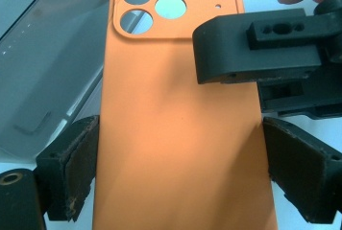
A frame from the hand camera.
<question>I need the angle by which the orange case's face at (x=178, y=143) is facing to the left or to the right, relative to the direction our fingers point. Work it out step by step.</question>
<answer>Normal (right, down, forward): x=0.03, y=-0.21, z=-0.98
Fingers: x=-0.04, y=-0.30, z=0.95
Result: 0°</answer>
